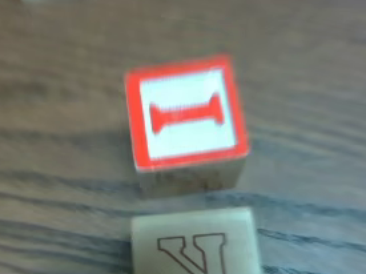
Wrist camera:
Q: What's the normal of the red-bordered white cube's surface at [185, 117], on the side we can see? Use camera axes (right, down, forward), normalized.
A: (0.00, -0.34, -0.94)
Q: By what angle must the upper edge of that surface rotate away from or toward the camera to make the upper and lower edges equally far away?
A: Turn it toward the camera by 22°
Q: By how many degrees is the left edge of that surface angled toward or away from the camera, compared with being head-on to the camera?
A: Toward by 1°
